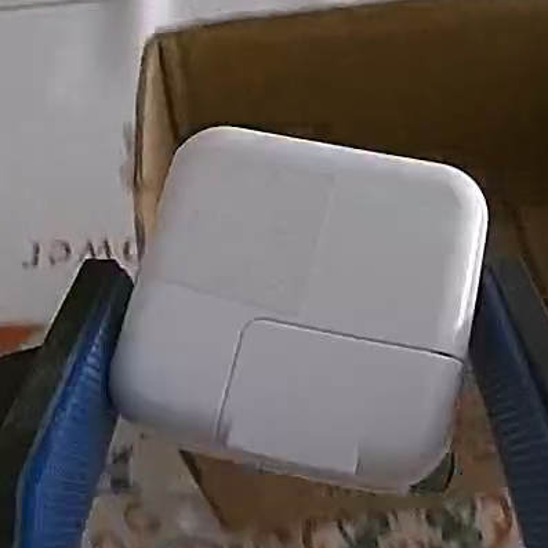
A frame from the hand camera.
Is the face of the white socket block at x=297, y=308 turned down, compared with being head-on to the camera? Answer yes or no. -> No
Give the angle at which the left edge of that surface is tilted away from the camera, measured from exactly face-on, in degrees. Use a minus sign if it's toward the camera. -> 2
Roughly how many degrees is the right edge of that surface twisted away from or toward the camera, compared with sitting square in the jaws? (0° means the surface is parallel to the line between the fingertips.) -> 2 degrees toward the camera
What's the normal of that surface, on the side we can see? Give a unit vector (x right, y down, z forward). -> (-0.06, -0.25, -0.97)
